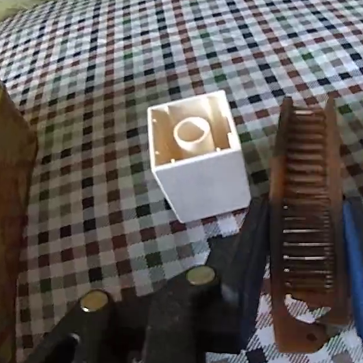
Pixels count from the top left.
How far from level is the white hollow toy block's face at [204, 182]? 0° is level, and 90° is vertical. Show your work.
Normal (right, down, forward): [0.11, 0.80, -0.59]
Up: [-0.24, -0.54, -0.81]
Result: 89°
